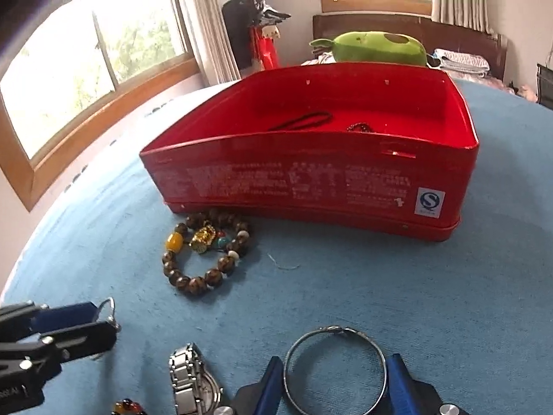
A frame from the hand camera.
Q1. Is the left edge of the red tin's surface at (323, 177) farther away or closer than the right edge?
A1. Farther away

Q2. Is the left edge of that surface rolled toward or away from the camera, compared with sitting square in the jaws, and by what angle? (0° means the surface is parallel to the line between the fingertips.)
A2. 15° away from the camera

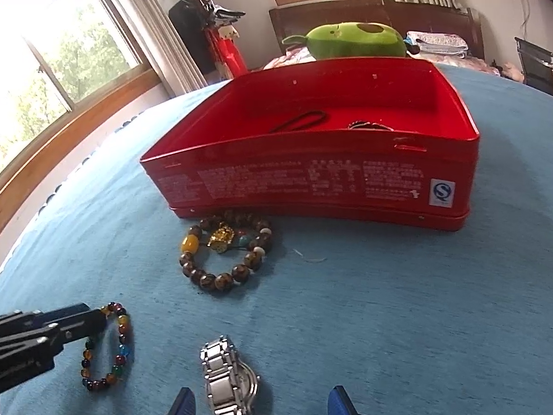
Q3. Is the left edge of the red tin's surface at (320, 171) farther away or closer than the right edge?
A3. Farther away

